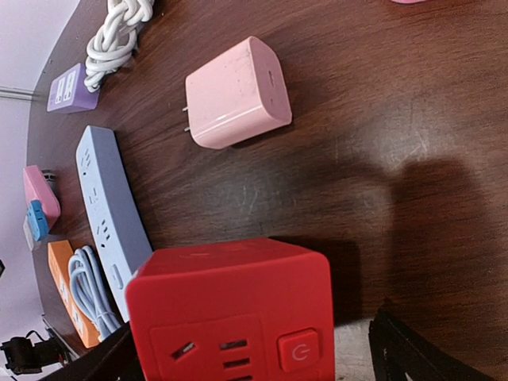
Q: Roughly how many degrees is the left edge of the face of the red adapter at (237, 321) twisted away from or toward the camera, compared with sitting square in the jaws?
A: 14 degrees toward.
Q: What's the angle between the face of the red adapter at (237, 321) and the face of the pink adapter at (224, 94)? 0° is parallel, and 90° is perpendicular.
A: 48 degrees.
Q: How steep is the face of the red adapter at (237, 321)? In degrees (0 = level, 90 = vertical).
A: 47 degrees.
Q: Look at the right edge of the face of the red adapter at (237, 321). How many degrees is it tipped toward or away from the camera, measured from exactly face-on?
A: 10 degrees away.
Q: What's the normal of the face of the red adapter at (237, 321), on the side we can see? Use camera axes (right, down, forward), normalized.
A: [0.21, -0.12, -0.97]
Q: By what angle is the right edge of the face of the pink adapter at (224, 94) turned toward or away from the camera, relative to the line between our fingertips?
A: 33 degrees toward.
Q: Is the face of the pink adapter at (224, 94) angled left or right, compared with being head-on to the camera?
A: Left.
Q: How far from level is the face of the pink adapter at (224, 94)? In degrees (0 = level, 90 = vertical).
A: 1 degree.
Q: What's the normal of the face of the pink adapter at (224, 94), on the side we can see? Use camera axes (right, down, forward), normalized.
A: [-0.57, 0.03, -0.82]
